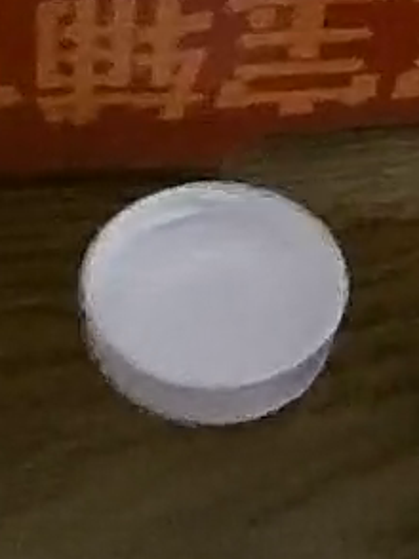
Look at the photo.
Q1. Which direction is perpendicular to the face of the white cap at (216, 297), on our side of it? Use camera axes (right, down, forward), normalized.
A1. [0.01, -0.50, -0.87]

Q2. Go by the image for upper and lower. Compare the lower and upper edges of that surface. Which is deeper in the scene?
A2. upper

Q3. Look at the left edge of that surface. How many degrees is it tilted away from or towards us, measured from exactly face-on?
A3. 1 degree towards

